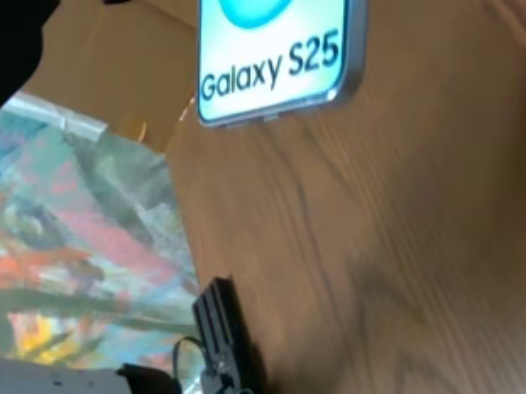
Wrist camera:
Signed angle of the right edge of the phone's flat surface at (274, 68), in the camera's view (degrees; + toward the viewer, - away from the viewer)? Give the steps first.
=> Normal (right, down, forward): [-0.74, -0.07, -0.67]
Result: 48
